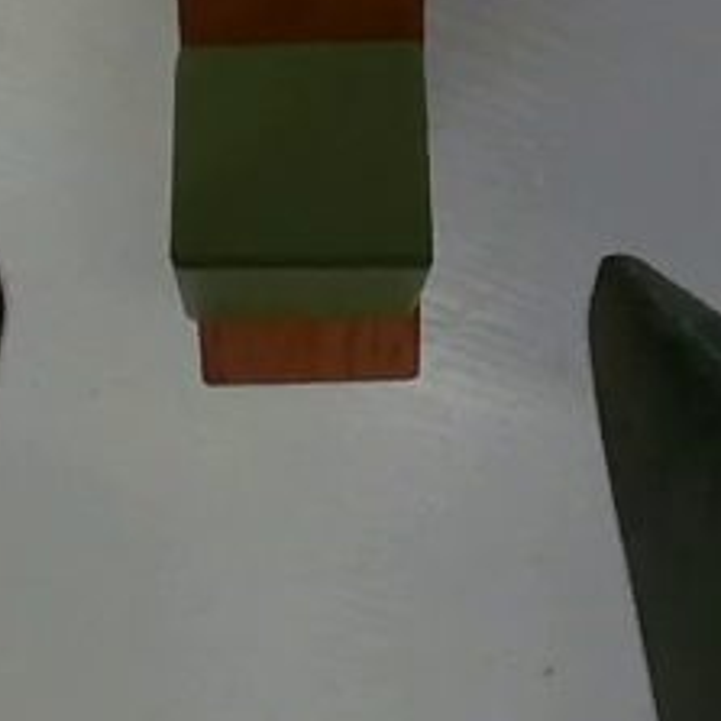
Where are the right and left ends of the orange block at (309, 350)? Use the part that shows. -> (419, 348) and (198, 353)
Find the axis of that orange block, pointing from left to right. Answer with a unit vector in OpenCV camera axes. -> [0.99, -0.03, 0.12]
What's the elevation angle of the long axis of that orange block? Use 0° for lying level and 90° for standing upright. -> 2°
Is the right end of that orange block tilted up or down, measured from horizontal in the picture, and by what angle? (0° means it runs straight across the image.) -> 2° up
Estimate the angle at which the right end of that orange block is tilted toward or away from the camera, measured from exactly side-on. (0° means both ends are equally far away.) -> 5° away
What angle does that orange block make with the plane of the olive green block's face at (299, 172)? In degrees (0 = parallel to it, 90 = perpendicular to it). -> 4°
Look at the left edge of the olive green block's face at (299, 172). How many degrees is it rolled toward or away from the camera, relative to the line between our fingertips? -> 2° toward
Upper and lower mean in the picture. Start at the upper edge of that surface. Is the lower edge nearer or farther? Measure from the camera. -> Nearer
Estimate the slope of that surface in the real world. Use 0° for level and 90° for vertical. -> 41°
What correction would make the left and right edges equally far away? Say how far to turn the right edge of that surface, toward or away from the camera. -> 0°
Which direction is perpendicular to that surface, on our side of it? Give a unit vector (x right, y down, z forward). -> [0.05, -0.12, -0.99]
